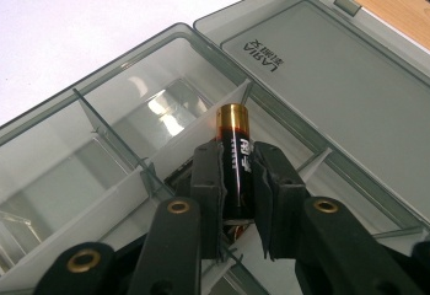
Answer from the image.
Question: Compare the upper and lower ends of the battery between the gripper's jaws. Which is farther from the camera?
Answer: the upper end

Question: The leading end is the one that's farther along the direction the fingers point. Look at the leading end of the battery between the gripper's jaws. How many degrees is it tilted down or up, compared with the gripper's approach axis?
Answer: 51° up

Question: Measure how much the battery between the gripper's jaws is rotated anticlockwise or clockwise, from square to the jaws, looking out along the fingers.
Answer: 2° anticlockwise

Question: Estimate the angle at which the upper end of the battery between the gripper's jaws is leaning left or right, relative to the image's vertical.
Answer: 3° left

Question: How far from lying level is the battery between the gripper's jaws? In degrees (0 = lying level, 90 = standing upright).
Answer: 3°

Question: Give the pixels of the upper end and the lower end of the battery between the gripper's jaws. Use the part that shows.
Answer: (232, 103) and (240, 224)

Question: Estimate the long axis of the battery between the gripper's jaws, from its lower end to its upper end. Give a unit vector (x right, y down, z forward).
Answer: (-0.03, -0.94, 0.35)

